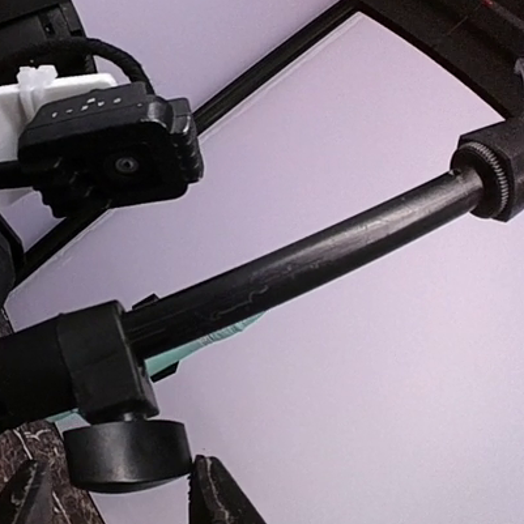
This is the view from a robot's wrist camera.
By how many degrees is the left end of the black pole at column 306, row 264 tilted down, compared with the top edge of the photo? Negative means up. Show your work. Ends: left column 129, row 341; right column 479, row 176
Result: 25
